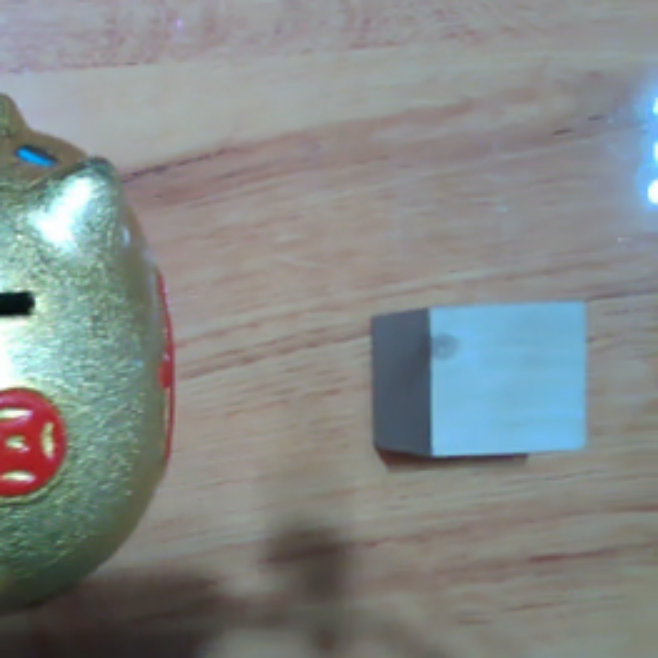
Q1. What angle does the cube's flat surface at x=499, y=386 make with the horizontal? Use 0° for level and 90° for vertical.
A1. 2 deg

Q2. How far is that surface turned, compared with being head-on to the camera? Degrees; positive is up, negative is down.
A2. 0

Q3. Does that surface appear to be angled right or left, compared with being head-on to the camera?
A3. right

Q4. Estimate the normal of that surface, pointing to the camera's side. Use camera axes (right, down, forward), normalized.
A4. x=0.36, y=-0.04, z=-0.93

